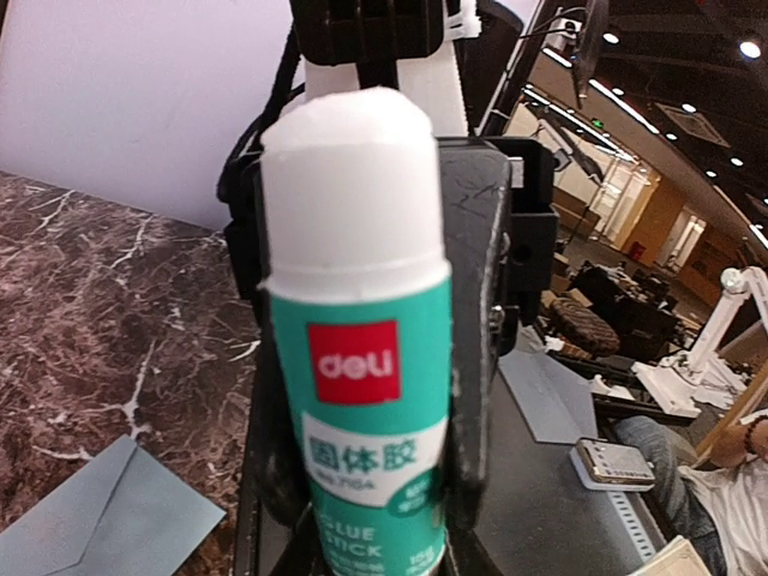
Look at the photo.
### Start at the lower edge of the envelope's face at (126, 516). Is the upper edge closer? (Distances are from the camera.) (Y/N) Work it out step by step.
Normal (right, down, forward): (0.34, -0.84, -0.43)
Result: N

